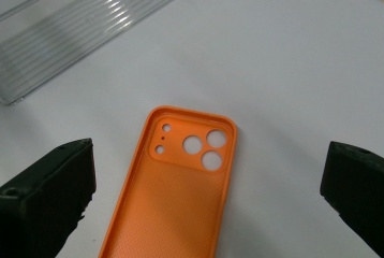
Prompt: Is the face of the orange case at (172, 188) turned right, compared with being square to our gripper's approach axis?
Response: no

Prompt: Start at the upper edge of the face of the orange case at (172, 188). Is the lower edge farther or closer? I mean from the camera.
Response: closer

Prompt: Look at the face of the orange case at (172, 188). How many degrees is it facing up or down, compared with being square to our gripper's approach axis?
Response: up by 43 degrees

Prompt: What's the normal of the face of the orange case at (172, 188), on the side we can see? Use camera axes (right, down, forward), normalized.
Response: [-0.07, -0.42, -0.90]

